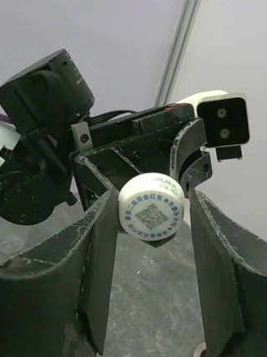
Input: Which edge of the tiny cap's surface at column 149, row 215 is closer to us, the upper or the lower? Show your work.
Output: Normal (right, down, forward): x=-0.07, y=0.49, z=-0.87
Result: upper
